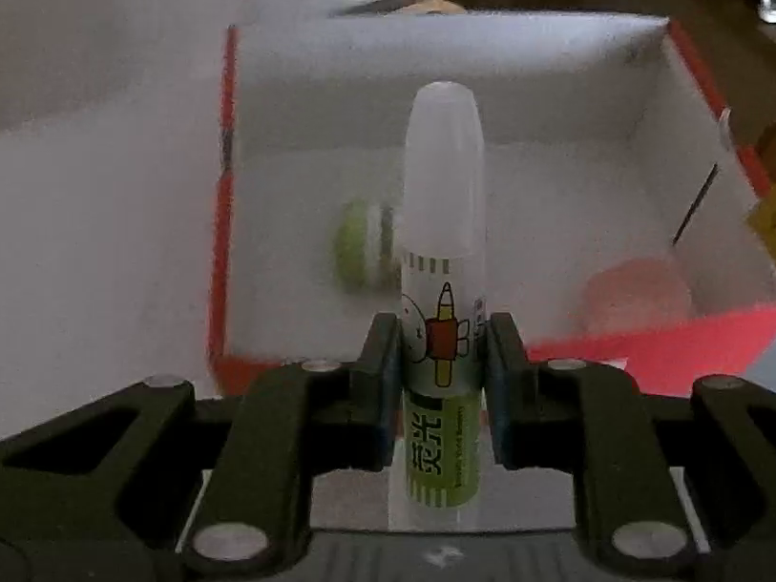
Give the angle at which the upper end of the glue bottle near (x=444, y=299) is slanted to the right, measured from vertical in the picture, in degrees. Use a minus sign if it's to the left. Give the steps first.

Ends: upper (x=445, y=82); lower (x=443, y=515)
Result: 0

